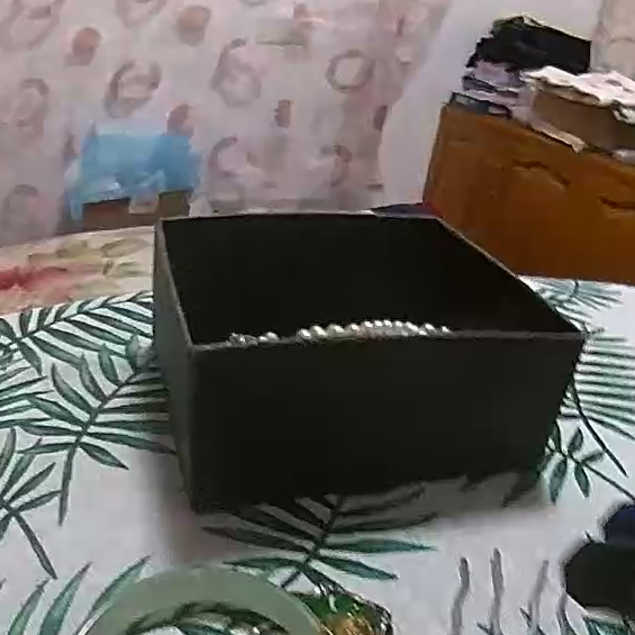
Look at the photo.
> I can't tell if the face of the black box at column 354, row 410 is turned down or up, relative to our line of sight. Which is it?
Down
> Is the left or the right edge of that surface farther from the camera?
Right
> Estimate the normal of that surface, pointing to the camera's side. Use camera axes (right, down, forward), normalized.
(0.28, 0.43, -0.86)
